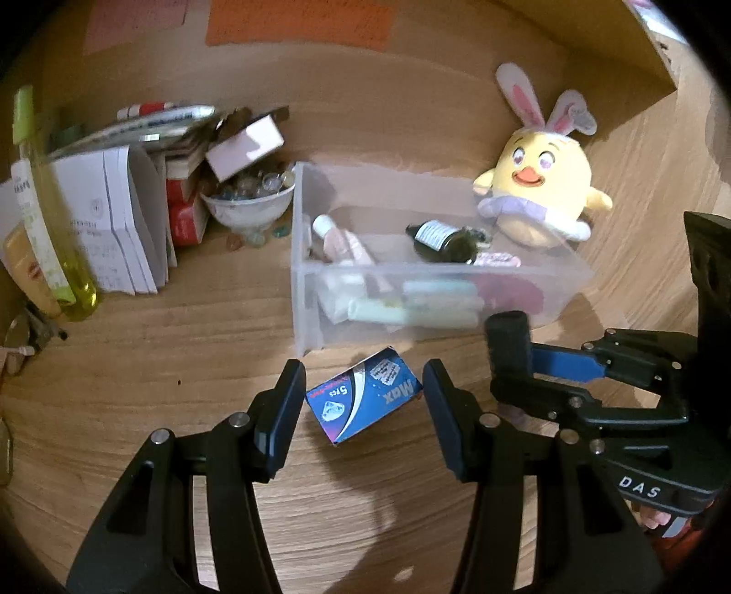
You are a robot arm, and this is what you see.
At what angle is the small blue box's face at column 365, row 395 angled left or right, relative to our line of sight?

6 degrees right

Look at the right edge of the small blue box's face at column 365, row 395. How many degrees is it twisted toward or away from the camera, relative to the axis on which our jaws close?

5 degrees away

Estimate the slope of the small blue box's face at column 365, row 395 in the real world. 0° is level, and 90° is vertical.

11 degrees

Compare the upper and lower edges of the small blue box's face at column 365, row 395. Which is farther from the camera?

upper

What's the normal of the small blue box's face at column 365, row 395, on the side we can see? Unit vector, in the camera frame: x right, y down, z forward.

[0.09, -0.58, -0.81]

